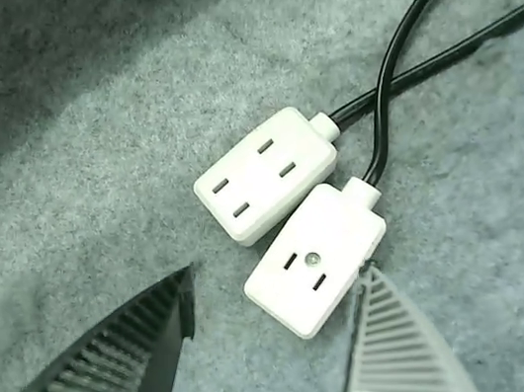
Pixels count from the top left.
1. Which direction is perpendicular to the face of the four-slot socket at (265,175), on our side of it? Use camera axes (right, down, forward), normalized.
(-0.12, -0.22, -0.97)
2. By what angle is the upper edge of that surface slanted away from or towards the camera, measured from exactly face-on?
15 deg away from the camera
